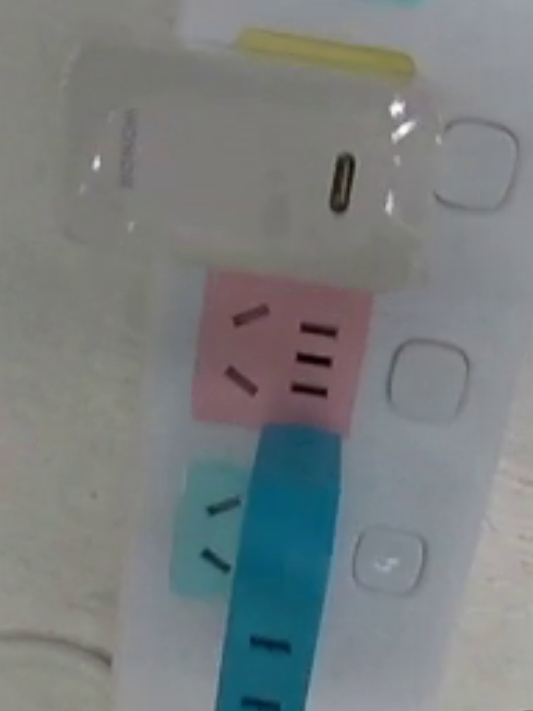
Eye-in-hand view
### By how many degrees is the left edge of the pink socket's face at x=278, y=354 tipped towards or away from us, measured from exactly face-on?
5 deg away from us

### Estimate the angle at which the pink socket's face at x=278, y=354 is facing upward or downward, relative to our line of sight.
13 deg downward

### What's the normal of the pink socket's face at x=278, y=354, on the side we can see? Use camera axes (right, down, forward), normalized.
x=-0.09, y=0.23, z=-0.97

